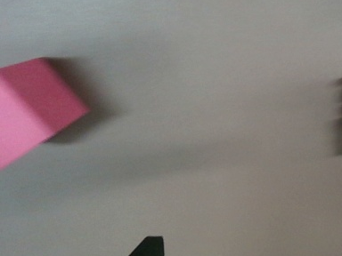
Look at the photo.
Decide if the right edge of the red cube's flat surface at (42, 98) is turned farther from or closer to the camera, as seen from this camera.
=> farther from the camera
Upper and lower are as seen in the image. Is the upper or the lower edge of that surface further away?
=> the upper edge
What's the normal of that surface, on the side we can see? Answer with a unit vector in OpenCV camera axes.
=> [0.78, -0.49, -0.40]
